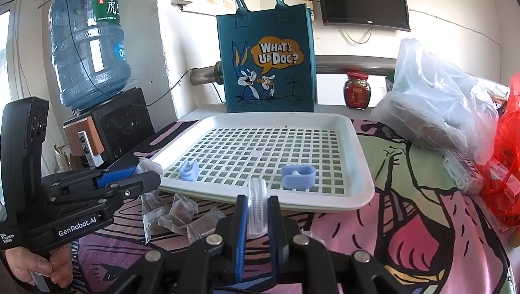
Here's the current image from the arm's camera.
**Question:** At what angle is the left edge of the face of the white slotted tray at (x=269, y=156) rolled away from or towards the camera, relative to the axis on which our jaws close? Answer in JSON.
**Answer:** {"direction": "away", "degrees": 7}

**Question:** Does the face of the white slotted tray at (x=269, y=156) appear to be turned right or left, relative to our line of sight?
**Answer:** Left.

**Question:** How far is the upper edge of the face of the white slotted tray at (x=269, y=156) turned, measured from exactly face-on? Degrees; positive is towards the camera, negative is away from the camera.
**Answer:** -59

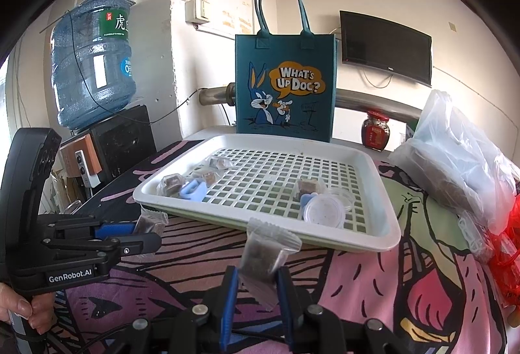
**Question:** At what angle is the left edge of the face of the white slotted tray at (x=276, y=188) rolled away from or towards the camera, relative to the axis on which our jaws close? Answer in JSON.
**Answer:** {"direction": "away", "degrees": 2}

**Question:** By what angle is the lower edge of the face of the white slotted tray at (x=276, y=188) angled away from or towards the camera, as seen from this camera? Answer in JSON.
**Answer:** {"direction": "towards", "degrees": 59}

